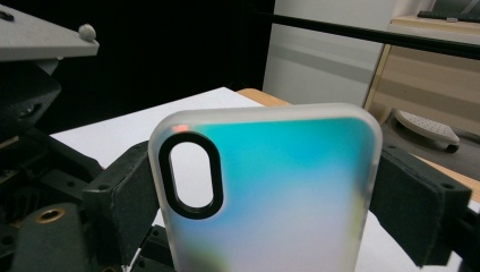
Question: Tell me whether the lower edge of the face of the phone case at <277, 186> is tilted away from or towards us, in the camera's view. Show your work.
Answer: Normal (right, down, forward): x=0.03, y=0.40, z=-0.92
Result: Away

